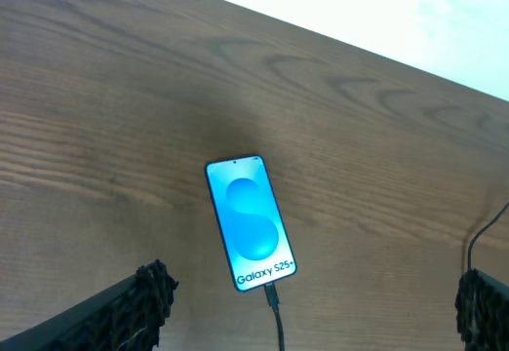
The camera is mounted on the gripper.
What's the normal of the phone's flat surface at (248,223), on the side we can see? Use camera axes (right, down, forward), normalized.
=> [0.18, -0.36, -0.92]
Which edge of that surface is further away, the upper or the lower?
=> upper
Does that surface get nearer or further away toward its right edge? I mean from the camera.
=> further away
